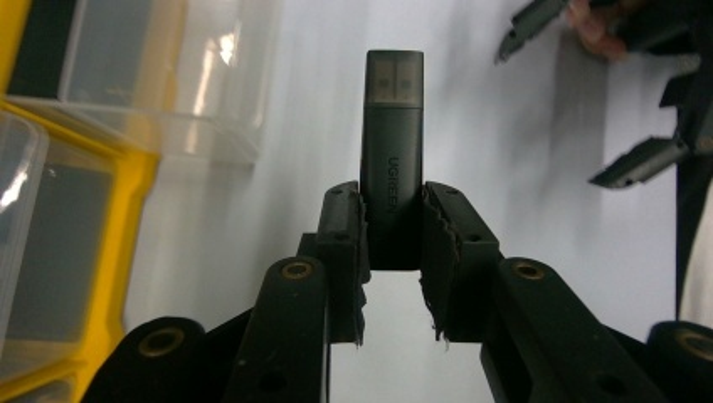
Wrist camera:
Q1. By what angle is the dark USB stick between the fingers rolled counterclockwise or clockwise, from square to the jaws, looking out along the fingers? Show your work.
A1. Ends: upper (394, 50); lower (393, 269)
Axis, lower to upper (right, down, forward): [-0.01, -1.00, -0.08]
Fingers: [0.00, -0.30, 0.95]
Result: 0 deg

